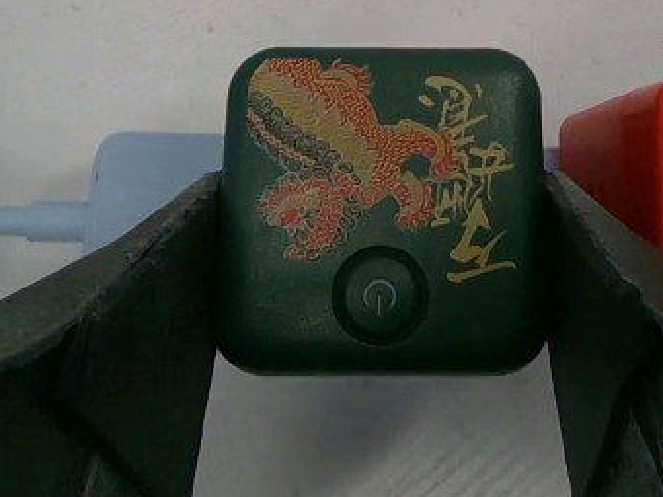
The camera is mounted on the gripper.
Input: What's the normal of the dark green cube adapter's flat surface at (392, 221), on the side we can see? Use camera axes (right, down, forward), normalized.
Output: [-0.11, -0.03, -0.99]
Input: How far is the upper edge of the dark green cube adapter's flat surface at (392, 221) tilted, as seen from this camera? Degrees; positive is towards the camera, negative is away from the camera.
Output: -4
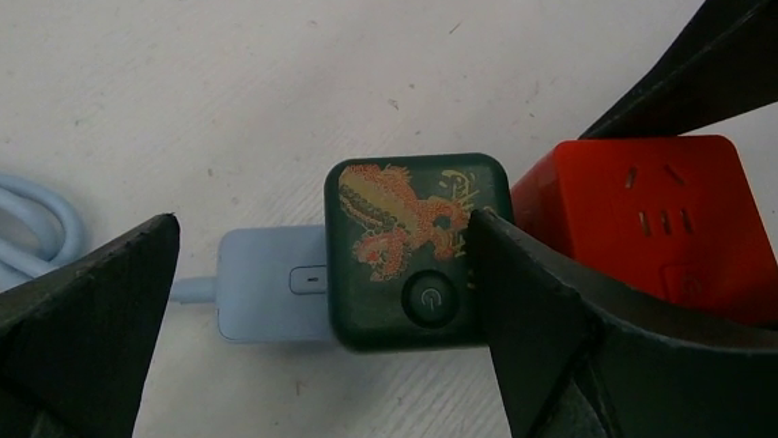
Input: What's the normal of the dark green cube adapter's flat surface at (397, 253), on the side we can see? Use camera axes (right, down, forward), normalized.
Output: [0.02, -0.25, -0.97]
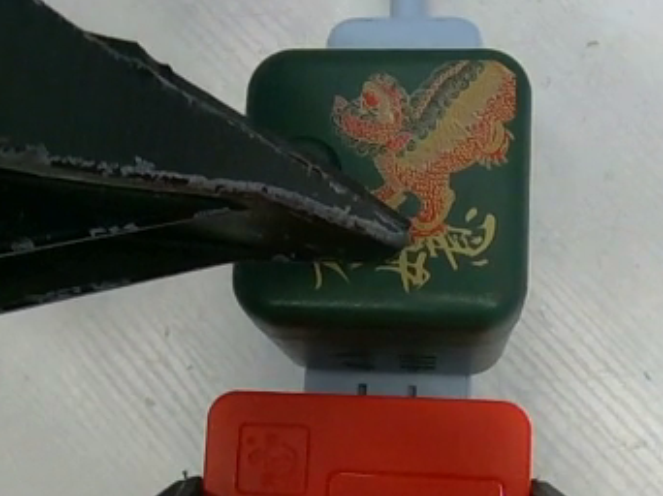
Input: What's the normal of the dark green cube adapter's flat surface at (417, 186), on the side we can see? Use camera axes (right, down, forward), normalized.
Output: [-0.11, -0.29, -0.95]
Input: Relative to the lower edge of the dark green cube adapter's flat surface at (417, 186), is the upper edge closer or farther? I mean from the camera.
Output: Farther.
